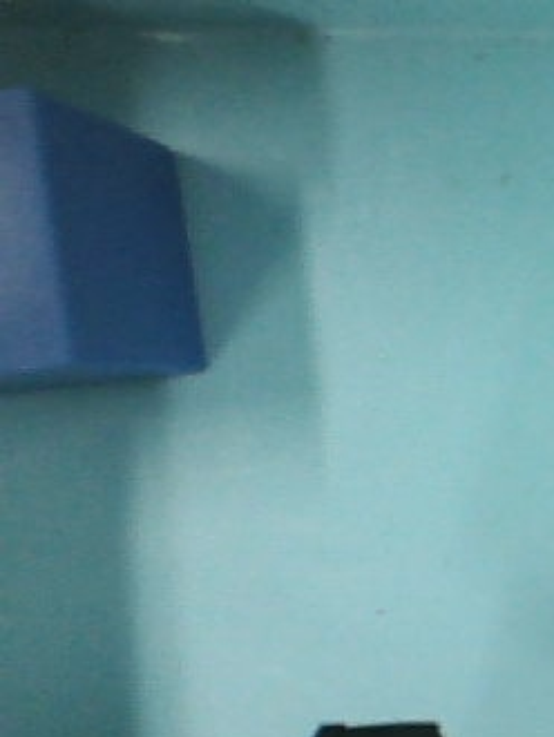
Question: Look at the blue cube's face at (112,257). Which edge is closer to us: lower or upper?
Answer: Lower.

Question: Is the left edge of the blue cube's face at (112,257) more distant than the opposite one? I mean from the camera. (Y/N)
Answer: N

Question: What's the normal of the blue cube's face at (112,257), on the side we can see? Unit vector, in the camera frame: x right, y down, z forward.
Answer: [0.89, -0.15, -0.44]

